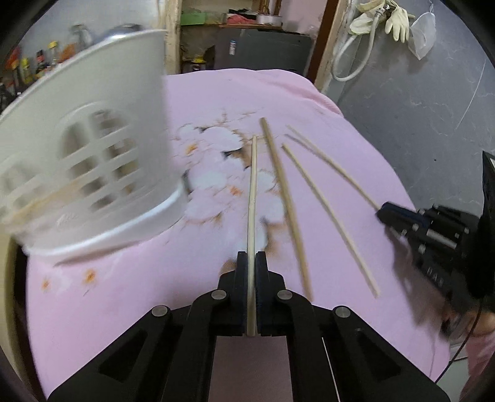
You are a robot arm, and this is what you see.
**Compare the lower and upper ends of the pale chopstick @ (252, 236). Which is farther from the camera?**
upper

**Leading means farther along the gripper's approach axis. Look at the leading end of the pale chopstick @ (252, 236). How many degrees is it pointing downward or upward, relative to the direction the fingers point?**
33 degrees up

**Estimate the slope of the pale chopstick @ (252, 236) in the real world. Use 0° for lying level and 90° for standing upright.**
7 degrees

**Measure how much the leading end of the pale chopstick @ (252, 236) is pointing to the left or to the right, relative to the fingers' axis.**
2 degrees right

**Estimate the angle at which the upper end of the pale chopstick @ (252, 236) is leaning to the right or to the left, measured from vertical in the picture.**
1 degree right

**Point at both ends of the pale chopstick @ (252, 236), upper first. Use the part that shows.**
(253, 135) and (250, 336)

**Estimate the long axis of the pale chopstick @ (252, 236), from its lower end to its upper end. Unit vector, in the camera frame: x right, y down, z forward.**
(0.03, -0.72, 0.69)

